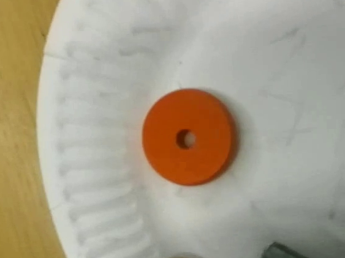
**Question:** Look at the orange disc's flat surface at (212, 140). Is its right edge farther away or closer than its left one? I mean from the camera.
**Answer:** closer

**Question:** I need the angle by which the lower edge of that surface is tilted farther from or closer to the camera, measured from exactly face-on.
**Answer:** 1 degree closer

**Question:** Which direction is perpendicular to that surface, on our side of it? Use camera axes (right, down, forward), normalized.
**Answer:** [-0.35, -0.04, -0.94]

